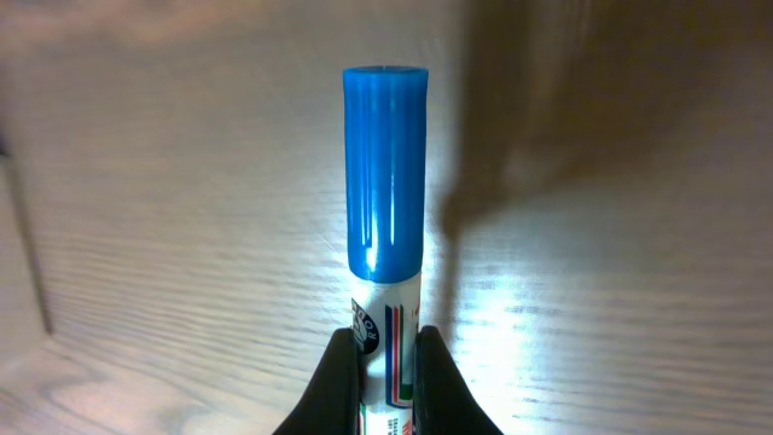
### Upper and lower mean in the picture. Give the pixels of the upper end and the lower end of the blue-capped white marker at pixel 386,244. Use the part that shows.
381,66 and 390,434

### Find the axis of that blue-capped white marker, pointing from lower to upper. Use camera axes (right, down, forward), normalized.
(-0.02, -0.94, -0.33)

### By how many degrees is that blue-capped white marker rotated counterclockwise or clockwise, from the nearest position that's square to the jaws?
2 degrees counterclockwise

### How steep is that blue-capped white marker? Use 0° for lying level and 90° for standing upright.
6 degrees

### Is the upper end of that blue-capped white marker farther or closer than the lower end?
Closer

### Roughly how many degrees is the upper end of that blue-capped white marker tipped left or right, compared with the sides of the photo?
1 degree left

